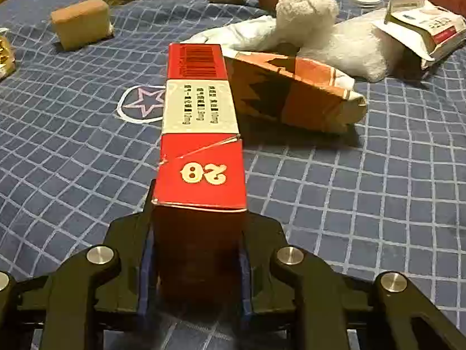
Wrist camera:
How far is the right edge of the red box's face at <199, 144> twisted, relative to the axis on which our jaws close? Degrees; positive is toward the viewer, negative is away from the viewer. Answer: 0
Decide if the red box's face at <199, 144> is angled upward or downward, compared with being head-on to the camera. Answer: Upward.
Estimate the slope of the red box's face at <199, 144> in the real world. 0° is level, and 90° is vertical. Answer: 6°.
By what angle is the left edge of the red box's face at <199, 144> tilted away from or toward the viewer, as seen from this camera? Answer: Toward the viewer by 1°.
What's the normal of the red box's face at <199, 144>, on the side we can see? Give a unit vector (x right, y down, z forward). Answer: (0.08, -0.66, -0.75)
